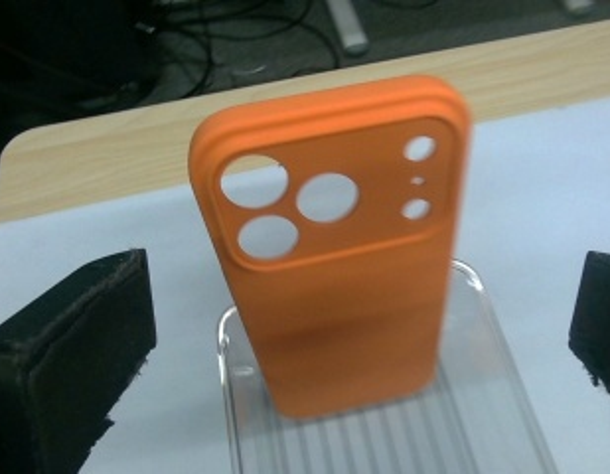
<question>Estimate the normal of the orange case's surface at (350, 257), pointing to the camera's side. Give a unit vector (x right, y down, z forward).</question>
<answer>(0.14, 0.67, -0.73)</answer>
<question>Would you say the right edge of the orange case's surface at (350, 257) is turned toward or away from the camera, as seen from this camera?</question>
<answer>Away from the camera.</answer>
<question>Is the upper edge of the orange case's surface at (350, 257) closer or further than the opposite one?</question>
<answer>Closer.</answer>
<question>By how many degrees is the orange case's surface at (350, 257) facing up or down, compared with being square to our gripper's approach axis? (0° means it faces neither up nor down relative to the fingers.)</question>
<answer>25° down.</answer>
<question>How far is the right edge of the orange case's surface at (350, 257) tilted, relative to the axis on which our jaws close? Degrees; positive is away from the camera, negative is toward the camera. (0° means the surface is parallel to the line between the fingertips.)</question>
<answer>10</answer>
